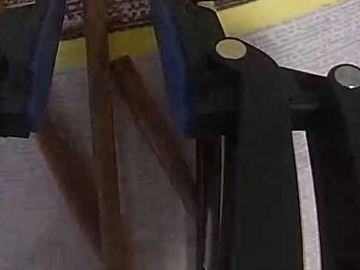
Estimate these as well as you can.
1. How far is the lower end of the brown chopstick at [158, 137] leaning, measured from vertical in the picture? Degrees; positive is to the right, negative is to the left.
28
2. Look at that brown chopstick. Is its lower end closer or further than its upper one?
Further
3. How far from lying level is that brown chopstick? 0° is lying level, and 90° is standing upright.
3 deg
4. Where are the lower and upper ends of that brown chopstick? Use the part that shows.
[201, 214] and [117, 57]
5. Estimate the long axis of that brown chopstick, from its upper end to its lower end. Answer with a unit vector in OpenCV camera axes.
[0.45, 0.87, 0.23]
